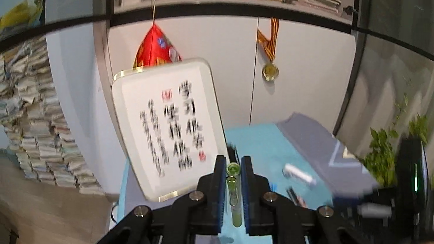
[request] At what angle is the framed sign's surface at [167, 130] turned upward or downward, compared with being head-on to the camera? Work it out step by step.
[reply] Normal (right, down, forward): (0.42, 0.07, -0.90)
Result: Downward by 7 deg
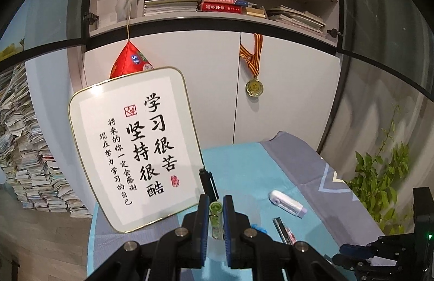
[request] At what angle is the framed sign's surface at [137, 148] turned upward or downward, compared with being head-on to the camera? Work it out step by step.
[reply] Normal (right, down, forward): (0.49, 0.07, -0.87)
Result: Downward by 6 deg
